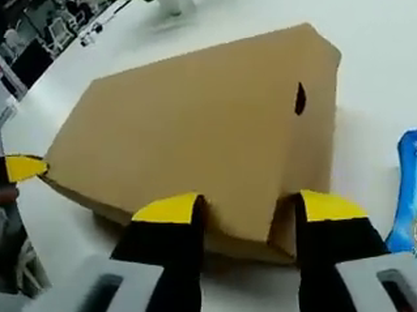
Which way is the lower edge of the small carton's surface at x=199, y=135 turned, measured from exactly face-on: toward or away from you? toward
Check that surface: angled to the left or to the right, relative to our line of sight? left
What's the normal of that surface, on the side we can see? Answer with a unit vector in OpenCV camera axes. [-0.55, -0.47, -0.69]
